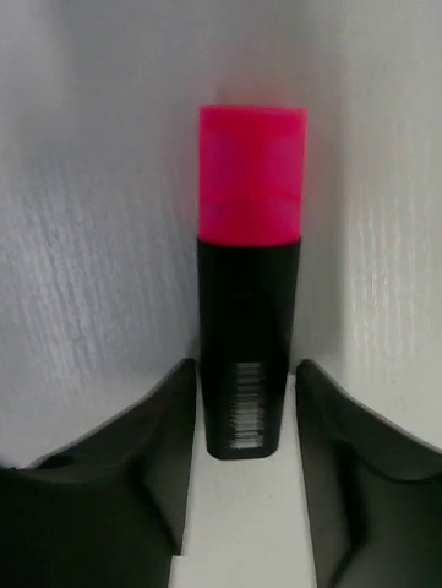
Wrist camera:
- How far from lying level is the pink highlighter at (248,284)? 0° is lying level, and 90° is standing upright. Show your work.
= Ends: lower (240,459); upper (256,106)
Axis, upper to lower (right, down, forward): x=-0.02, y=0.92, z=0.40
Up: x=-0.01, y=0.39, z=-0.92
Result: 1°
